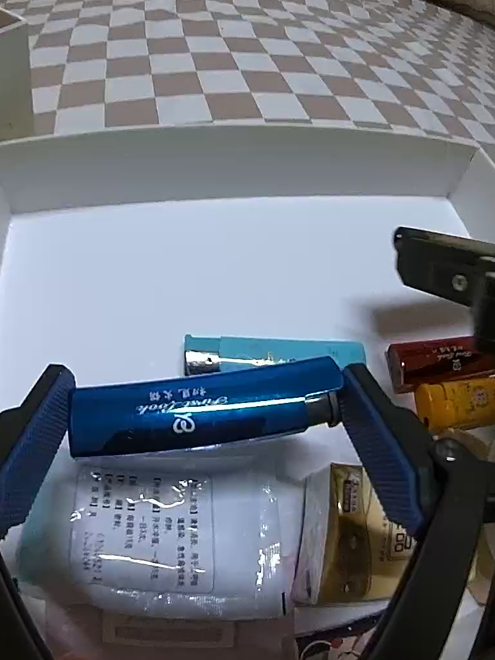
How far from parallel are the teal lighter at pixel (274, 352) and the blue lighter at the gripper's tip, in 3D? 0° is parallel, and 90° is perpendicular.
8 deg
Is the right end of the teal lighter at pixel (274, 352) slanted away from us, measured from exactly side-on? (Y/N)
Y
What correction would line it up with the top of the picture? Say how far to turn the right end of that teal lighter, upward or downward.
turn it down by 2 deg
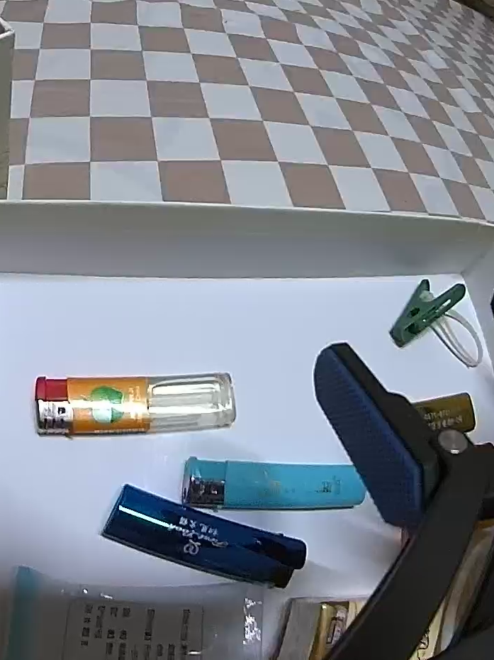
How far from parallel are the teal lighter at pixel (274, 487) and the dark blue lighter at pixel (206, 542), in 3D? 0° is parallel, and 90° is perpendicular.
17 deg
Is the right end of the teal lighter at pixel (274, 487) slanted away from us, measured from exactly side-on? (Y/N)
Y
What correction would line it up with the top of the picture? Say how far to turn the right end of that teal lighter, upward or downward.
turn it down by 1 deg
